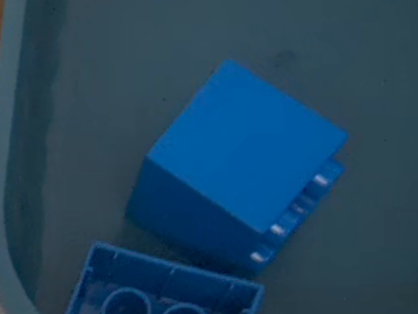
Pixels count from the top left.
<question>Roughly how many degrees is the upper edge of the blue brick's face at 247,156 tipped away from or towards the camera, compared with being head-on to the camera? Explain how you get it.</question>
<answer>Normal (right, down, forward): [0.19, -0.48, -0.86]
Result: 29 deg away</answer>
